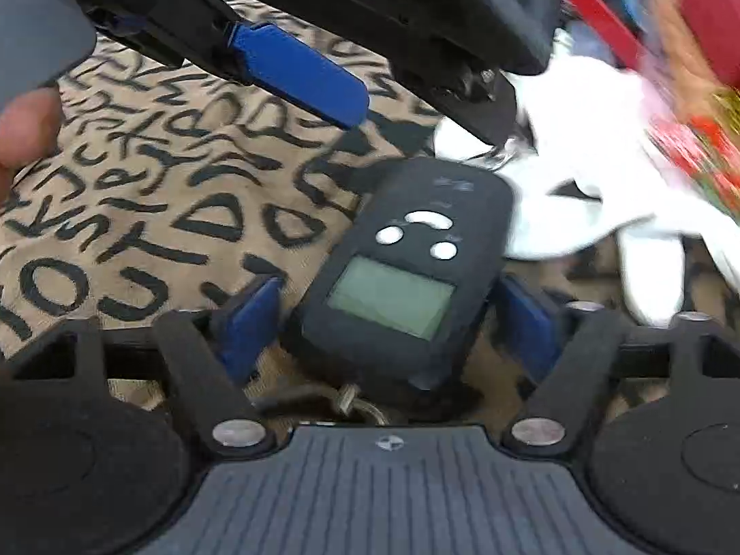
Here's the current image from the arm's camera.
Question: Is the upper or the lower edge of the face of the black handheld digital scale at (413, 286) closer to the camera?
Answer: the lower edge

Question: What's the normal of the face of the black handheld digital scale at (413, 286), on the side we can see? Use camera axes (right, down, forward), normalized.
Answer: [-0.15, -0.56, -0.82]

